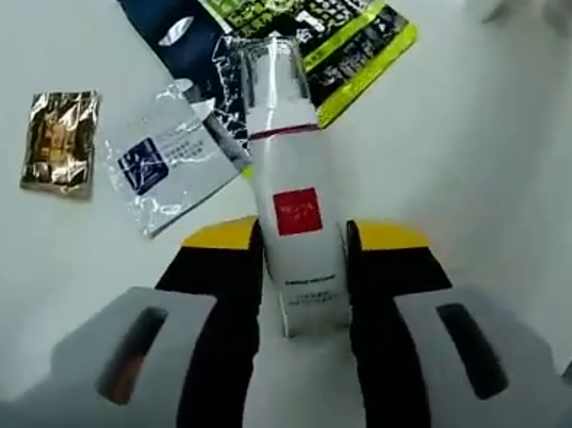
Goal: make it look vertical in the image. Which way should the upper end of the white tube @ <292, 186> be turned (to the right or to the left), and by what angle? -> turn it 11° right
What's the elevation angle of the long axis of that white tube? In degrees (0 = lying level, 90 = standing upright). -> 2°
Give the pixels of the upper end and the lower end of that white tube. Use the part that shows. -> <266, 37> and <321, 331>
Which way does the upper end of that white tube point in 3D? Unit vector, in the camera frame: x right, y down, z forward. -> (-0.18, -0.98, -0.04)
